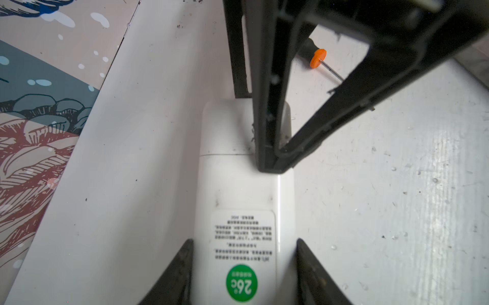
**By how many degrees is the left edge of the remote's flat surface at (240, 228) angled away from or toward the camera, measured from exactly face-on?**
5 deg away from the camera

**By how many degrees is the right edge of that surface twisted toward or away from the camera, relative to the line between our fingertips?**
5 deg toward the camera

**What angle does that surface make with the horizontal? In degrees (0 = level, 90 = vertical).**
12 deg

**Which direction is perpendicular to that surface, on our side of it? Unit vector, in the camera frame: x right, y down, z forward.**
[-0.07, -0.25, -0.97]

